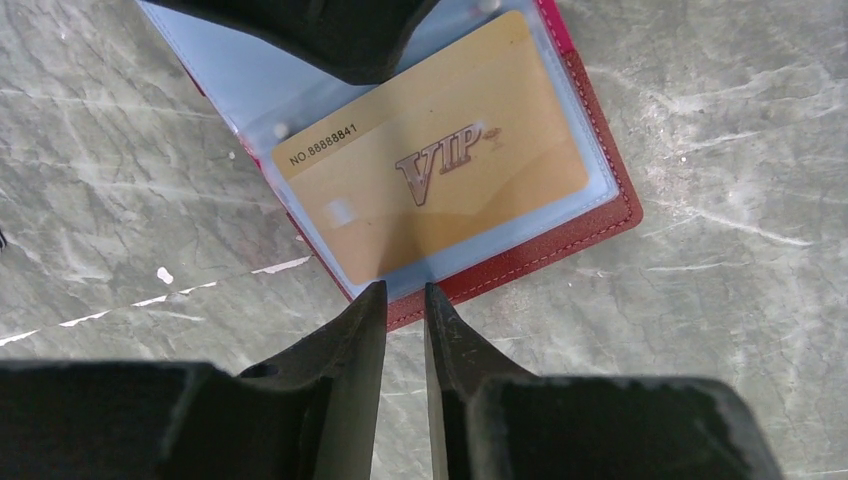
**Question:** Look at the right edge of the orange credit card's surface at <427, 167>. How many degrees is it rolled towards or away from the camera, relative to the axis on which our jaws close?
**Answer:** towards by 5 deg

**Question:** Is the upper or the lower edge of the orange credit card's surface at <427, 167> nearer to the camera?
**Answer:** upper

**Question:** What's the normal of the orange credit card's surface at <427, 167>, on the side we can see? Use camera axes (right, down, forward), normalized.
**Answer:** (-0.09, 0.36, -0.93)

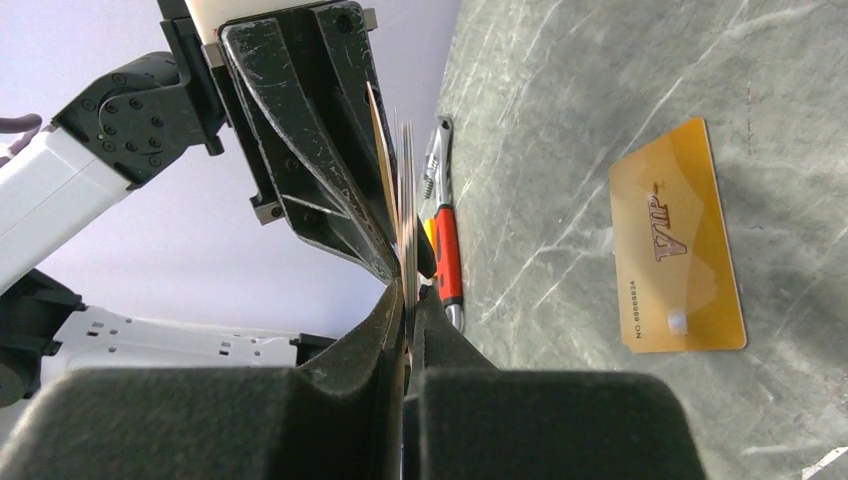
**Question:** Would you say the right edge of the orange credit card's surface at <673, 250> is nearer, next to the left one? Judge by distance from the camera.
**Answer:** yes

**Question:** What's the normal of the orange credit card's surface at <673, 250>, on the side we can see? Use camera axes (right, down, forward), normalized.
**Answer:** (-0.97, -0.09, -0.24)

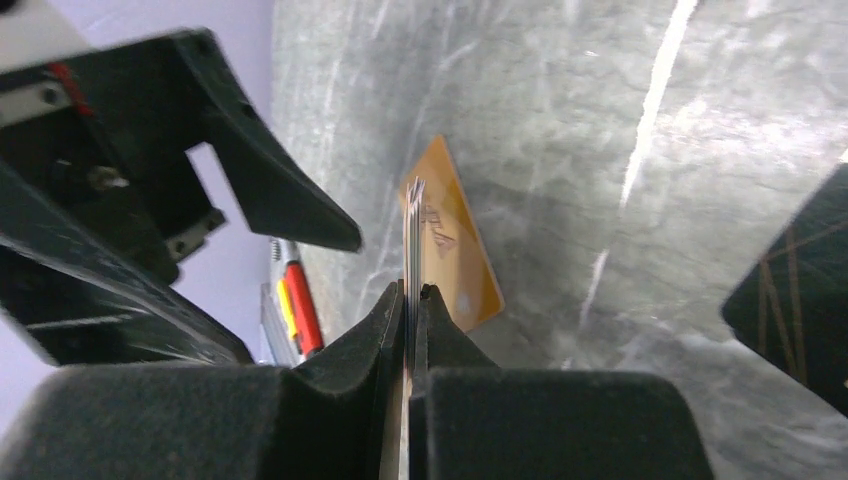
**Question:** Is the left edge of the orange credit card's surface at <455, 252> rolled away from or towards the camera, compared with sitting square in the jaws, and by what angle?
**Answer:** away by 58 deg

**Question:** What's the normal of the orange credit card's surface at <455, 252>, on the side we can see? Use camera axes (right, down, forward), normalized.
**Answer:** (-0.86, 0.06, -0.50)

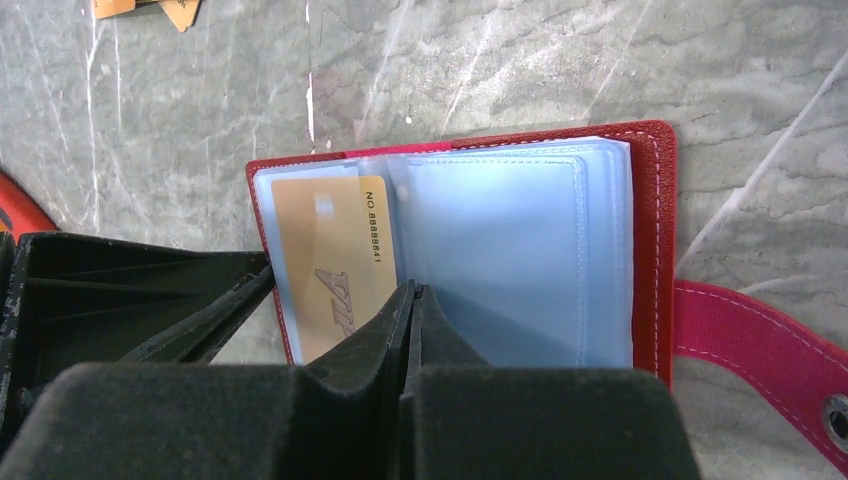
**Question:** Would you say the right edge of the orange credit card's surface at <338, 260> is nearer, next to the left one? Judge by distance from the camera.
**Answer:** yes

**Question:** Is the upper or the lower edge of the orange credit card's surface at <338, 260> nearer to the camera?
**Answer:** upper

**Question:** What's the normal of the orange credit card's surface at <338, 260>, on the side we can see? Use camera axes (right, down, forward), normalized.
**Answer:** (-0.51, 0.27, -0.81)

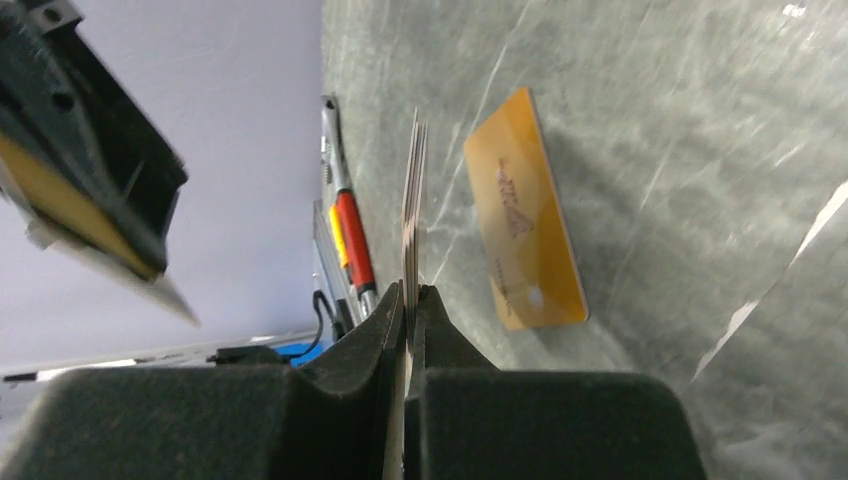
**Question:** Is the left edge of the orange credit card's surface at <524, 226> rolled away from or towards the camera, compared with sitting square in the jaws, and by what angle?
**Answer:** away by 66 deg

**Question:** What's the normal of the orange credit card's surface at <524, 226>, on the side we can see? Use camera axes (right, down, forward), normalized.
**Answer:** (-0.93, 0.11, -0.36)

